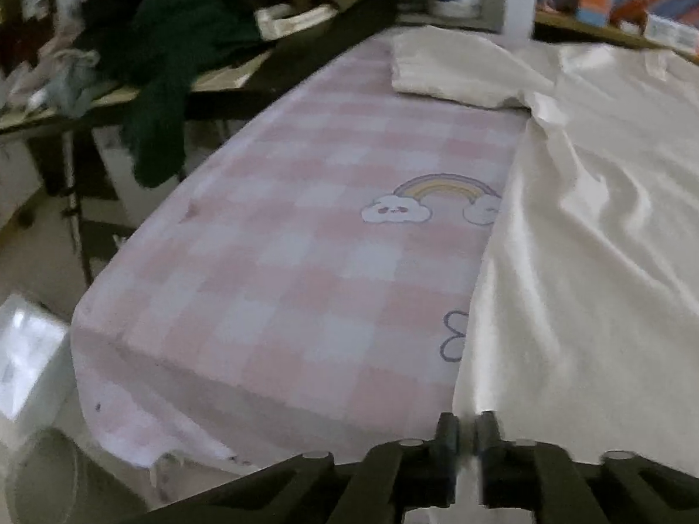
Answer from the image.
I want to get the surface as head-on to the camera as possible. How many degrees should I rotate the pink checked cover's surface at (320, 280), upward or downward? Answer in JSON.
{"turn": "down", "degrees": 44}
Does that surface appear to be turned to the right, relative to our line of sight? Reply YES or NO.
NO
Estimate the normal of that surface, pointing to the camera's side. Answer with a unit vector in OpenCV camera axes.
[-0.13, -0.71, -0.69]
